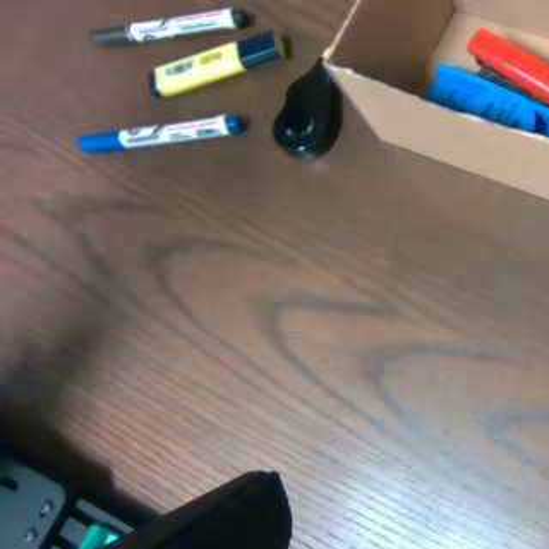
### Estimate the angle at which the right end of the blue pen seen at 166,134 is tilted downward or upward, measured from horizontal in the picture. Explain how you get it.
Ends: right 245,122; left 77,146
Result: 8 degrees up

